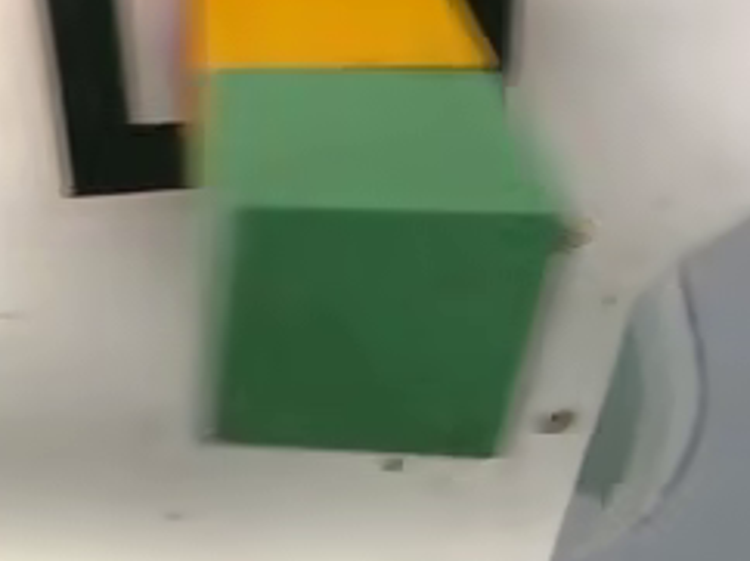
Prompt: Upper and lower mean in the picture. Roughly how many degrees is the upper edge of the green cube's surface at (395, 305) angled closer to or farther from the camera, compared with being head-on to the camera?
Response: 32° closer.

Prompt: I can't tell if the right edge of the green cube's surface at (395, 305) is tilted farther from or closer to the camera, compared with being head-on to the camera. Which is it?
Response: Farther.

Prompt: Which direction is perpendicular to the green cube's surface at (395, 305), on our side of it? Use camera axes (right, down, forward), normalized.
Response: (0.12, 0.51, -0.85)

